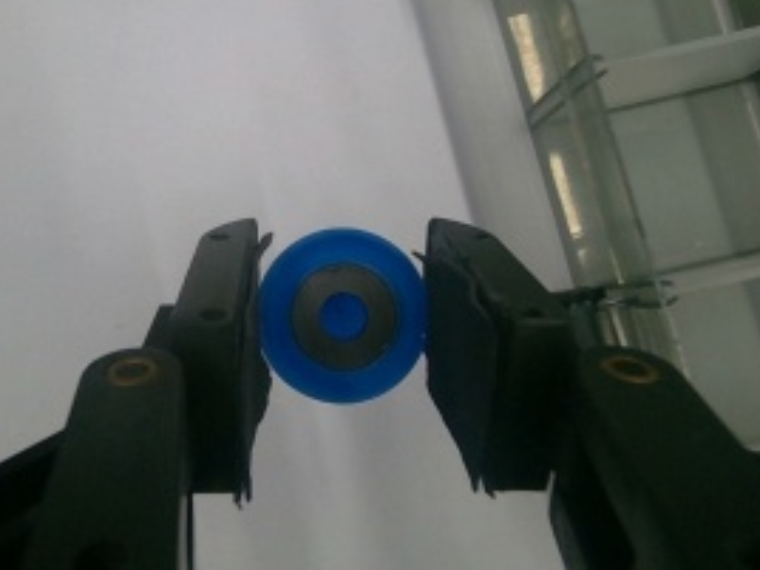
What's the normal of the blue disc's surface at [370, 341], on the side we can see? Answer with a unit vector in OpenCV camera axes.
(0.12, 0.05, -0.99)
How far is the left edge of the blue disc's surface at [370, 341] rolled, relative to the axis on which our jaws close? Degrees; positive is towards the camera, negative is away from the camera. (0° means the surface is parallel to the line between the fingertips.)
-2
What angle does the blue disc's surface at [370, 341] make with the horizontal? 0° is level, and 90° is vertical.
5 degrees
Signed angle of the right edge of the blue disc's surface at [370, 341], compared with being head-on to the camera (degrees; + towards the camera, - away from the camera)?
-6
